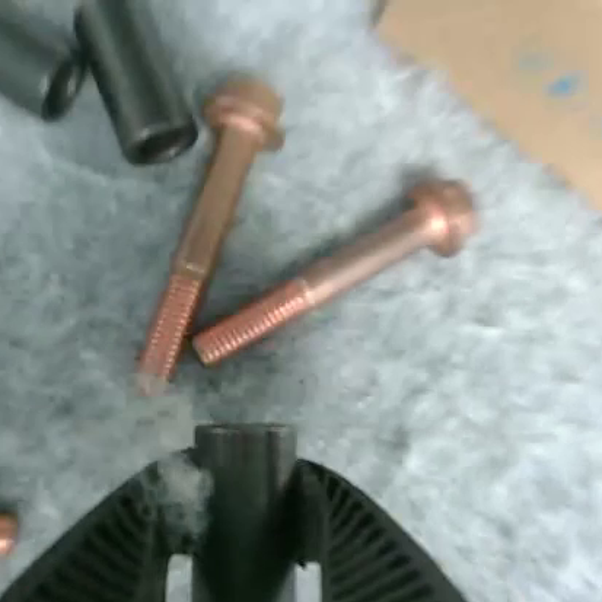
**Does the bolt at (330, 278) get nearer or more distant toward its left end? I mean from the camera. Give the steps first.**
Ends: left (197, 353); right (472, 198)
Axis, right to left (right, down, forward): [-0.85, 0.48, -0.24]
Result: Nearer

